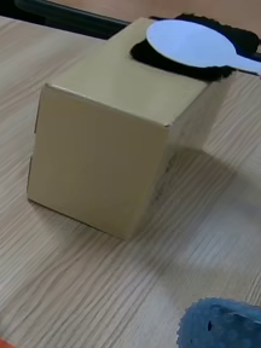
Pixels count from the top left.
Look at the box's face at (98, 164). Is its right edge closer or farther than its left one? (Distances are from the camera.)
closer
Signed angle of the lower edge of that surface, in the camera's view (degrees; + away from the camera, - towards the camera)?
27
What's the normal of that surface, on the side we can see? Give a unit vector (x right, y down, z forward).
x=-0.33, y=0.43, z=-0.84
